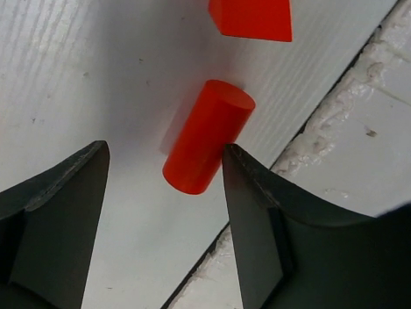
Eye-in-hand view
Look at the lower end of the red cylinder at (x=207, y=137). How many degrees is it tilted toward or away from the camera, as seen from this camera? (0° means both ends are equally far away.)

27 degrees away from the camera

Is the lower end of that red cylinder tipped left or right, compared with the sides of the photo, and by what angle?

28 degrees left

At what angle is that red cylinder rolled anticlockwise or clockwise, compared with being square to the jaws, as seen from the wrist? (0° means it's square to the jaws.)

24 degrees clockwise

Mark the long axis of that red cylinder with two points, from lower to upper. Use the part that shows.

(x=179, y=190) and (x=234, y=85)

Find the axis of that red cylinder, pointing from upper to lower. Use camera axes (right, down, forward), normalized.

x=-0.42, y=0.77, z=0.48

